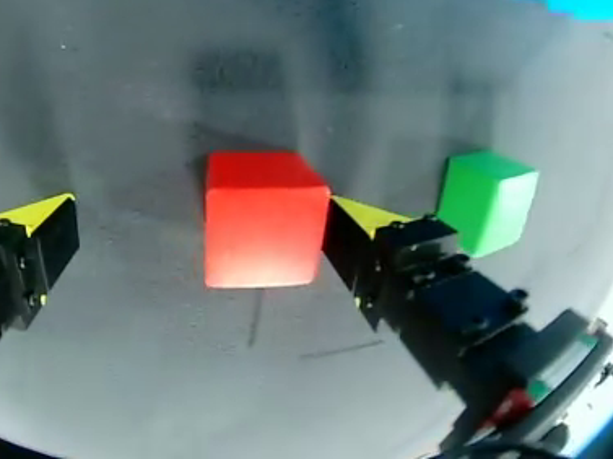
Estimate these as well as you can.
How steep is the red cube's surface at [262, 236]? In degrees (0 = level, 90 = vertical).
1 degree
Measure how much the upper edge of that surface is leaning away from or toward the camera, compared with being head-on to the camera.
toward the camera by 31 degrees
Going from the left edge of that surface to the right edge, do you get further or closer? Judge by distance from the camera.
further
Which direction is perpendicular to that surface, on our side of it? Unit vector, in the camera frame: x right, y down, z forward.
[0.30, 0.48, -0.83]
